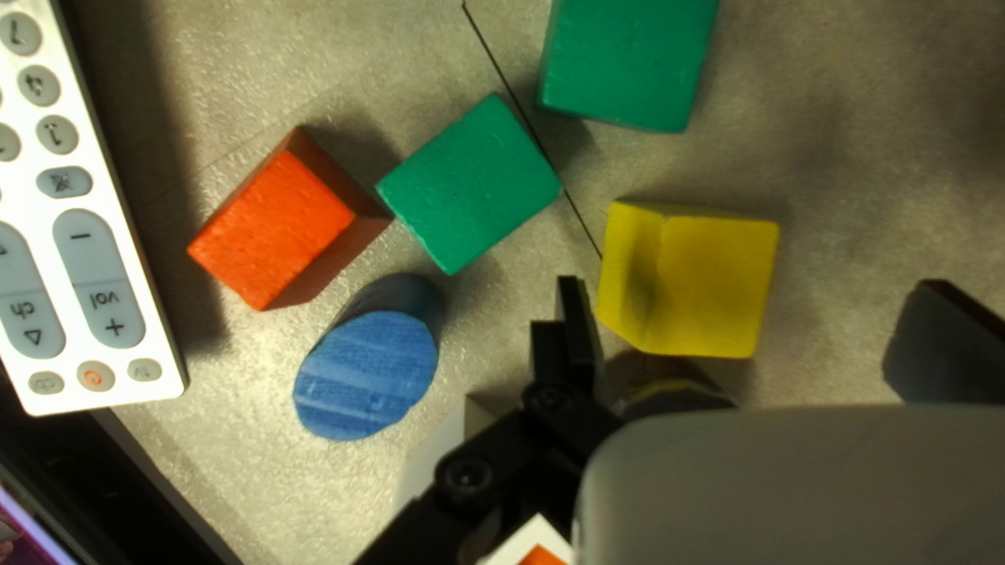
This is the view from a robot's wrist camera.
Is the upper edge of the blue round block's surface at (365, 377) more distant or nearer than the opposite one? Nearer
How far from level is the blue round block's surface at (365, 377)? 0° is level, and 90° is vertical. 2°
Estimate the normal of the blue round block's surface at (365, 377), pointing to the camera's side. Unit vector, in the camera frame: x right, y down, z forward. x=0.06, y=0.21, z=-0.98
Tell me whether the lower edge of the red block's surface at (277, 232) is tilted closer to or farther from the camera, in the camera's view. Farther
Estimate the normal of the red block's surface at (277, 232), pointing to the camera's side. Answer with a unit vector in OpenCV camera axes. x=0.05, y=0.26, z=-0.96
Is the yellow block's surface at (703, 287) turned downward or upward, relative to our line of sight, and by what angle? Down by 15°
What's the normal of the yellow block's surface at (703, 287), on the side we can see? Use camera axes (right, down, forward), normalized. x=0.03, y=0.23, z=-0.97
